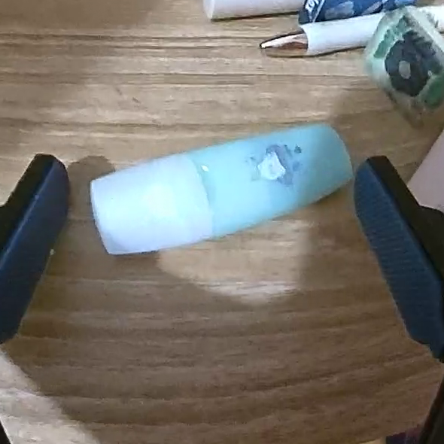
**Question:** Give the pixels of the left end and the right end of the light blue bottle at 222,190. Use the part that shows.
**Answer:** 96,223 and 347,149

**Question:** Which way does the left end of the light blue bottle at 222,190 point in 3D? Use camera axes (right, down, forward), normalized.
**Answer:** [-0.92, 0.29, -0.25]

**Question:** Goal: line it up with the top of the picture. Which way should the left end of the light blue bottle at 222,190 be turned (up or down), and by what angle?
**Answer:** turn it up by 17°

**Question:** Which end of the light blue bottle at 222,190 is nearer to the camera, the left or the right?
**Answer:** the left end

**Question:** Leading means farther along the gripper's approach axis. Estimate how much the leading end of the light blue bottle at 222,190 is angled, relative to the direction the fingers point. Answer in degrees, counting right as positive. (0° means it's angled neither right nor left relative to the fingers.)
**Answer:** 69

